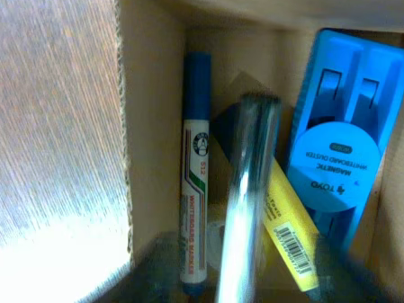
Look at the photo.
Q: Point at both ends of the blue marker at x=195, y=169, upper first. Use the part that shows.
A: x=198, y=52 and x=191, y=296
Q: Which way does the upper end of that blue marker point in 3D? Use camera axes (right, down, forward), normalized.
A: (0.02, -1.00, -0.03)
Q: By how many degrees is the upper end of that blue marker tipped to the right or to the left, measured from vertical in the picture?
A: Right by 2 deg.
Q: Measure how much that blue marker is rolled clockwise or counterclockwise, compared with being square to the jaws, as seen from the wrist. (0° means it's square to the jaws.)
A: CW by 1 deg.
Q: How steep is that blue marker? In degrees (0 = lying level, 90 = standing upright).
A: 14 deg.
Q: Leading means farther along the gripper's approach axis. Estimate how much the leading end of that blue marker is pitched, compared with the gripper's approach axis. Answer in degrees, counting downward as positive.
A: -65
